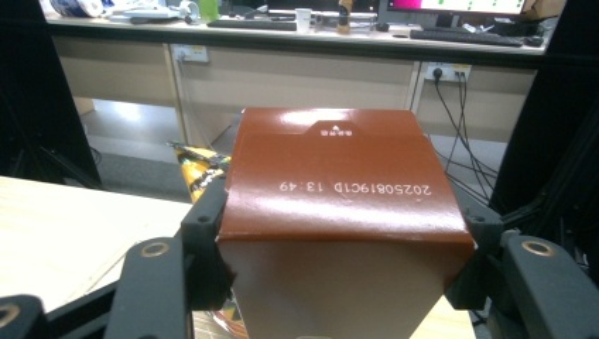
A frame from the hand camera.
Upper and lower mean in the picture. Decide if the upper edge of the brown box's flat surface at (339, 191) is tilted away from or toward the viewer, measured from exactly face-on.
away from the viewer
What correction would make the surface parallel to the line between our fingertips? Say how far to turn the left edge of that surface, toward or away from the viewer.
0°
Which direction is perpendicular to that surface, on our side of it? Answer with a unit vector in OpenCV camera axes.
[0.01, -0.71, -0.70]
